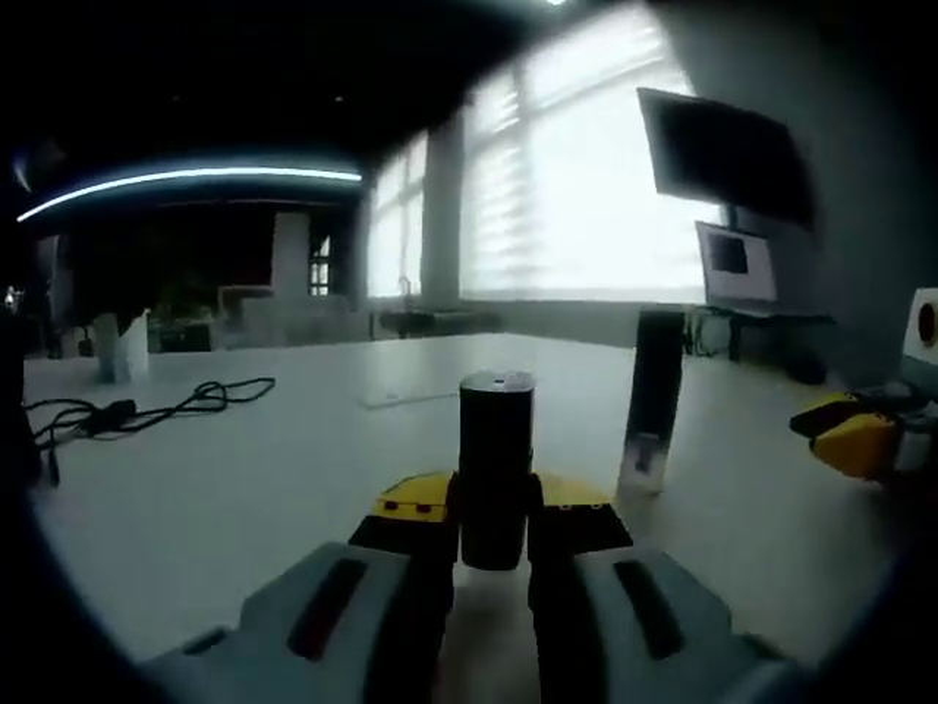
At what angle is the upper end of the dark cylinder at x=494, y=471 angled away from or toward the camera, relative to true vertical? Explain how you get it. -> Ends: upper x=498, y=371; lower x=488, y=569
Axis, lower to upper (right, down, forward): [0.02, -1.00, -0.08]
Up: [0.00, -0.99, -0.15]
Result: 4° away
